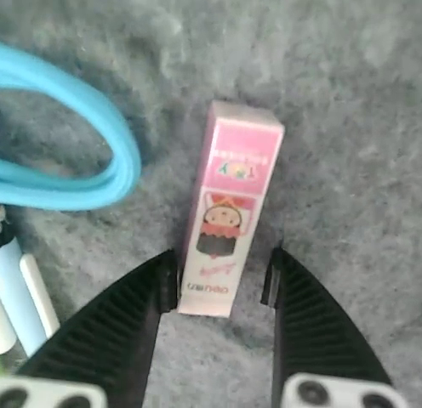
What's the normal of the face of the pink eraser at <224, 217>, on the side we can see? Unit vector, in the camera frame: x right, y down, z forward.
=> [0.00, 0.49, -0.87]
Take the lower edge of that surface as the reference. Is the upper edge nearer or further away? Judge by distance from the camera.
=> Nearer.
